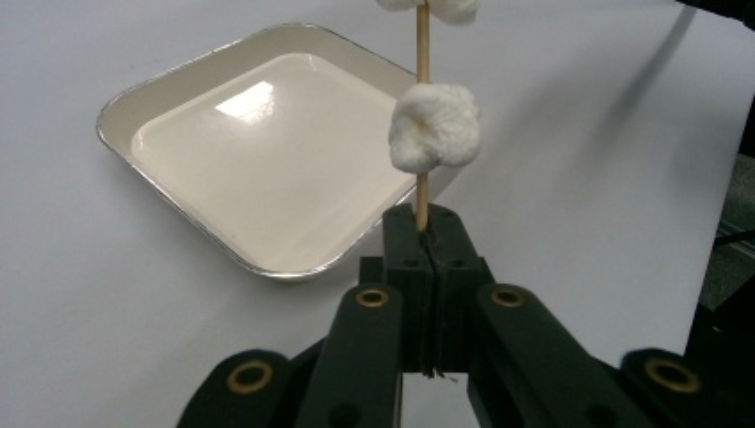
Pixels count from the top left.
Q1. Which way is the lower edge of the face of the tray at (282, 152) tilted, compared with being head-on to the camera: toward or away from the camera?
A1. Toward the camera.

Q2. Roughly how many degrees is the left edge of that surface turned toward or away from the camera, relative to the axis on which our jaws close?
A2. Toward the camera by 6 degrees.

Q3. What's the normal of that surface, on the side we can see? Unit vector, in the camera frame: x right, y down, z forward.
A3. [0.10, -0.60, -0.79]

